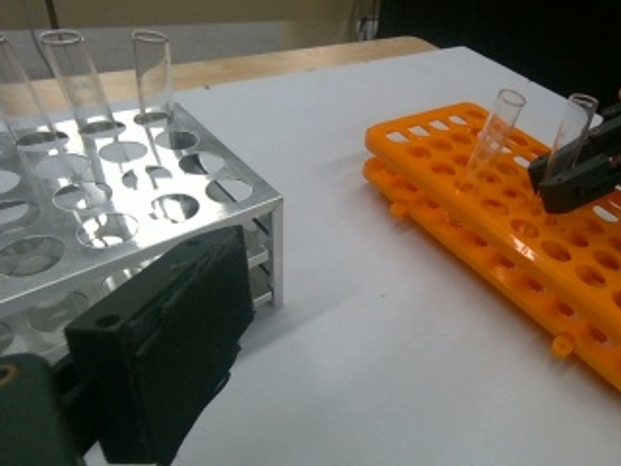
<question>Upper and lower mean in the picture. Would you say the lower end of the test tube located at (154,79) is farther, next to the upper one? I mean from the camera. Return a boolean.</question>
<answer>True</answer>
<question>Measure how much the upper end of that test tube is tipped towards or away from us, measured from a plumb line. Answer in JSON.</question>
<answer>{"direction": "none", "degrees": 0}</answer>
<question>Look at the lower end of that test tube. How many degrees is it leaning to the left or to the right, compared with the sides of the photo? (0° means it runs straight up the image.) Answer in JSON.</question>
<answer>{"direction": "right", "degrees": 4}</answer>
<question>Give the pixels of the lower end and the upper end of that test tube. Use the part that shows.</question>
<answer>(157,124) and (151,31)</answer>
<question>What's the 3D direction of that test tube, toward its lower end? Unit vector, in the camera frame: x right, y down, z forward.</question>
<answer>x=-0.15, y=0.74, z=0.65</answer>
